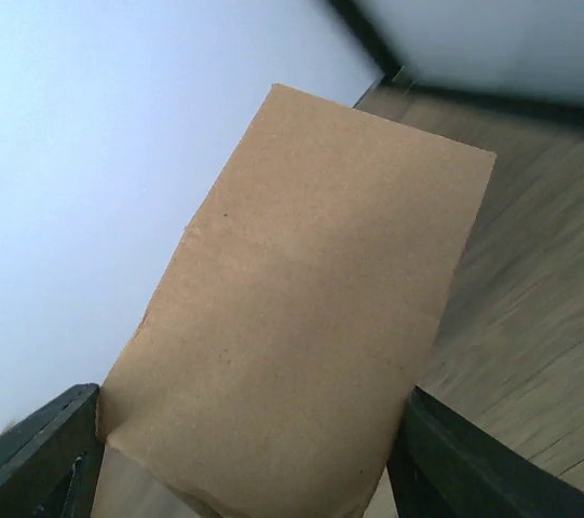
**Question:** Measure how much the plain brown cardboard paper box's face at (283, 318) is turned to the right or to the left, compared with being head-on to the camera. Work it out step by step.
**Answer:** Normal (right, down, forward): x=0.01, y=-0.32, z=-0.95
Result: left by 1°

